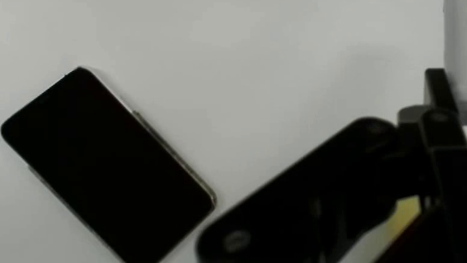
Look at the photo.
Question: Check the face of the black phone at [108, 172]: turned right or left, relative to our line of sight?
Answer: left

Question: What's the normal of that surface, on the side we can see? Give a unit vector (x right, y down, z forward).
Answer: x=-0.11, y=0.03, z=-0.99

